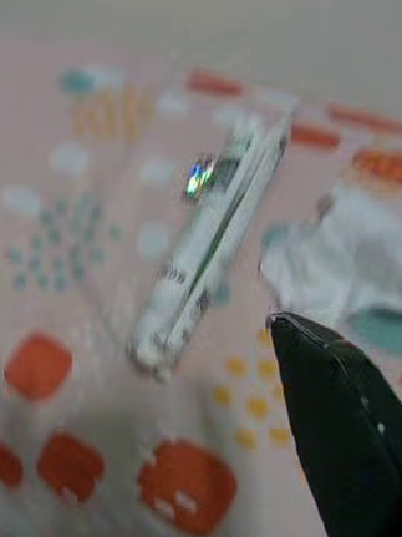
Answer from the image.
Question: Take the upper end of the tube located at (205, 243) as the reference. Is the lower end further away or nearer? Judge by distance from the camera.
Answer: nearer

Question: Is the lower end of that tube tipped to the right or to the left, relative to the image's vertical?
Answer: left

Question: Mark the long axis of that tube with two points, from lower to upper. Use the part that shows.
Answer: (144, 369) and (269, 109)

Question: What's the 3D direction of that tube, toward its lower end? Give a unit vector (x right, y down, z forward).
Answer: [-0.35, 0.75, -0.56]

